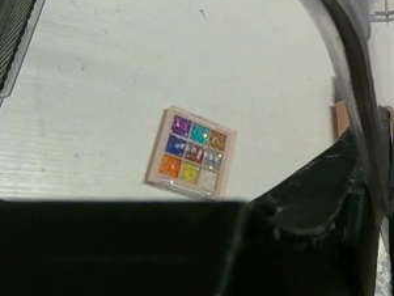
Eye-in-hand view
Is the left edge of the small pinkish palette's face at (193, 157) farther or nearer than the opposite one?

nearer

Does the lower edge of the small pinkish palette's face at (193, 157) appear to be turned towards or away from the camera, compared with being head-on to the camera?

towards

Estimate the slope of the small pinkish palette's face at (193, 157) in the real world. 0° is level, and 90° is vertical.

1 degree

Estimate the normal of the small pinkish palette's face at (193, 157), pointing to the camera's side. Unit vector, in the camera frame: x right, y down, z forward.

(0.52, -0.25, -0.82)

